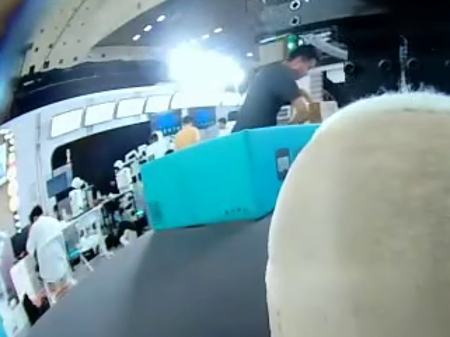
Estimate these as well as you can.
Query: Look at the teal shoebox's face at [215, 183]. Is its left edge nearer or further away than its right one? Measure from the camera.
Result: Further away
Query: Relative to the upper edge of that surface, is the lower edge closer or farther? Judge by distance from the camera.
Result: Farther
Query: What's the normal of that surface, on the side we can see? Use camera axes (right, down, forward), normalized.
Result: x=-0.61, y=0.19, z=-0.77
